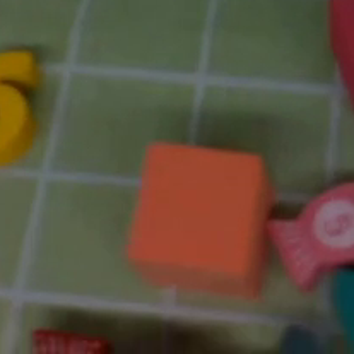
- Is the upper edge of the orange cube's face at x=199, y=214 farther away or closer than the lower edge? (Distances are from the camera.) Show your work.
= Normal (right, down, forward): [-0.13, -0.36, -0.92]
Result: Farther away.
